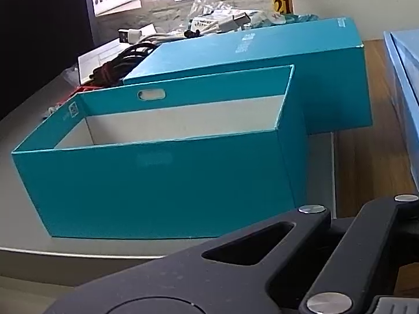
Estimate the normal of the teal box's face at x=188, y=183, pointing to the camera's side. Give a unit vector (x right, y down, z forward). x=-0.26, y=0.50, z=-0.82
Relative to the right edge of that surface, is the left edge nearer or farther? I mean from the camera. farther
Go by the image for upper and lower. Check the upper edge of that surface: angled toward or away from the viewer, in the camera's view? toward
